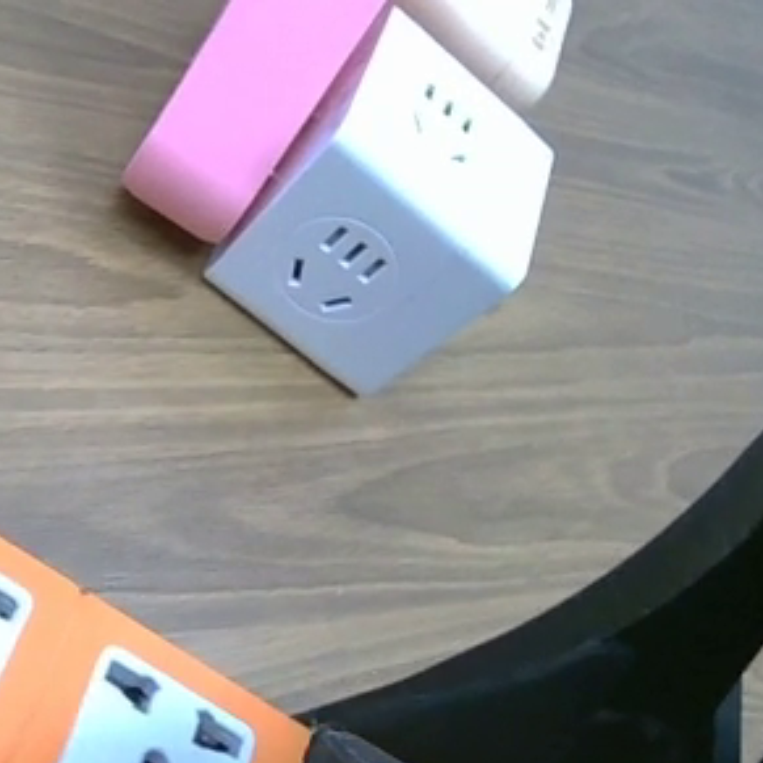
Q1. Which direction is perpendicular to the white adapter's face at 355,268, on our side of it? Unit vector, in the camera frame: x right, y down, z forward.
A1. (-0.17, 0.65, -0.74)

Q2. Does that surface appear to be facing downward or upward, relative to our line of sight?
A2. Down.

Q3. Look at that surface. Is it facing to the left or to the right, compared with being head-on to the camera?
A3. Left.

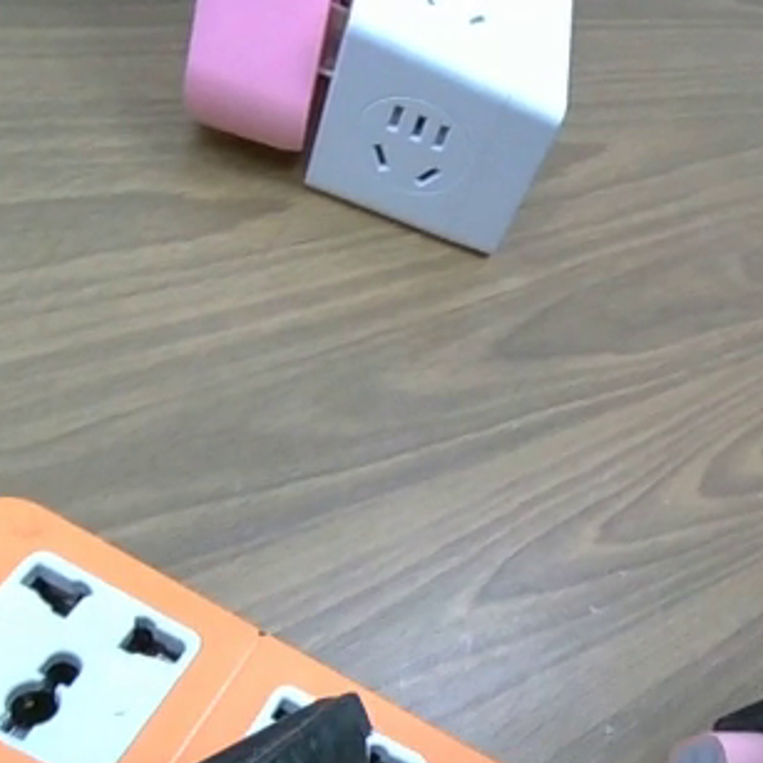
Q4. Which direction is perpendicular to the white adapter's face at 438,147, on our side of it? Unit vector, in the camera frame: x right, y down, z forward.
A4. (-0.14, 0.75, -0.65)

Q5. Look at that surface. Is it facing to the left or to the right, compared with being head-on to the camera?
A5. Left.

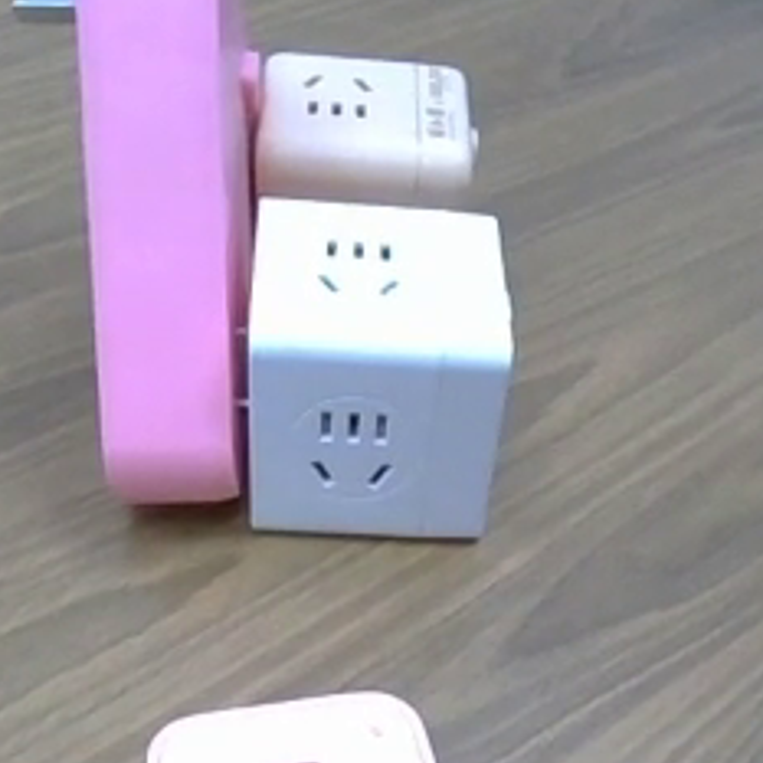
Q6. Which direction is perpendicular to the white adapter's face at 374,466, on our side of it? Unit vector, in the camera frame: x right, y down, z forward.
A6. (0.03, 0.58, -0.81)

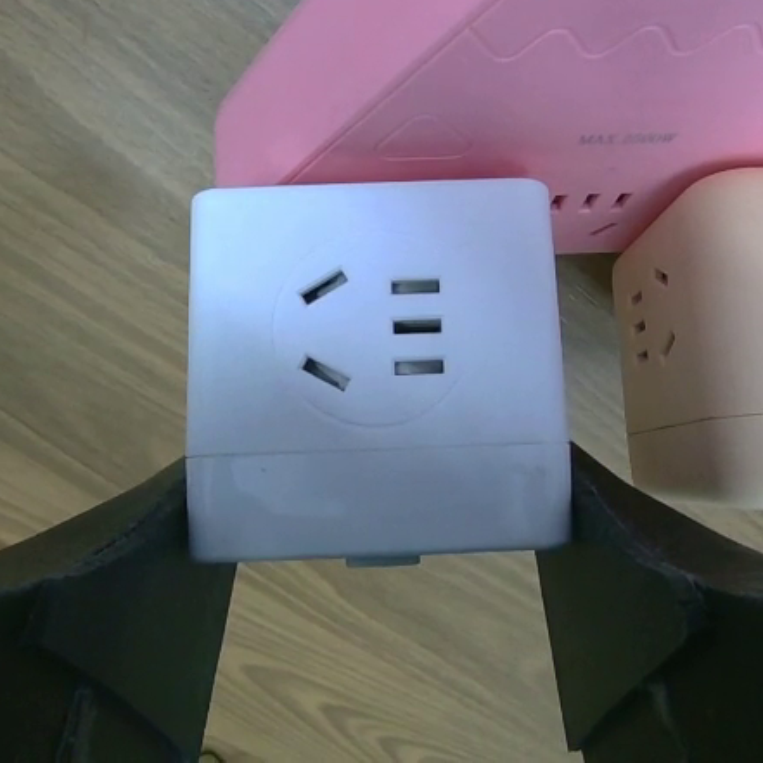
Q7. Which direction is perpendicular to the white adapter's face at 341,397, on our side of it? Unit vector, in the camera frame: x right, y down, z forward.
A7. (-0.03, -0.11, -0.99)

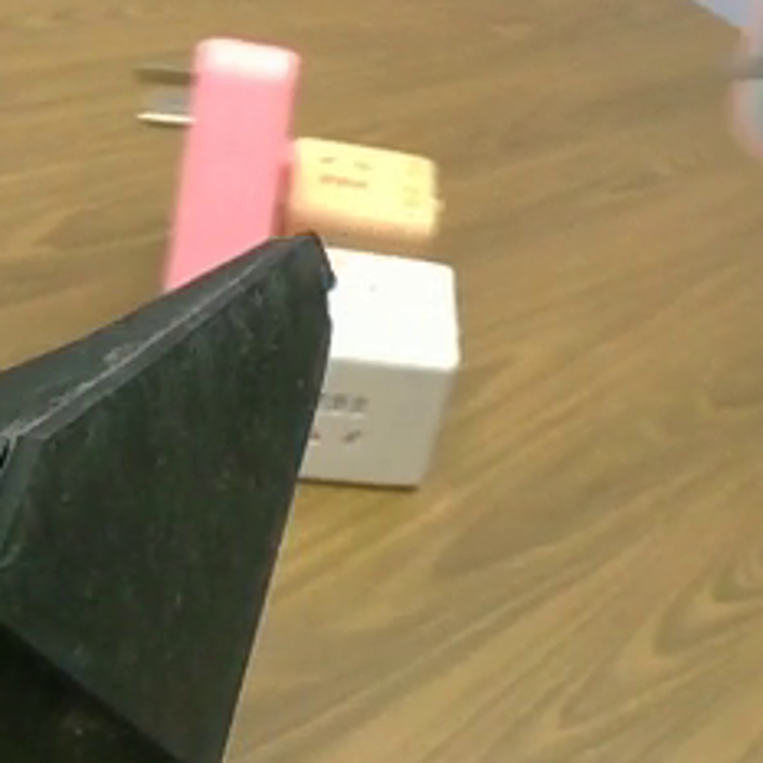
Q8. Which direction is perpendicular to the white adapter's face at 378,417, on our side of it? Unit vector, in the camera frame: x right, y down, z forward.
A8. (0.02, 0.64, -0.77)

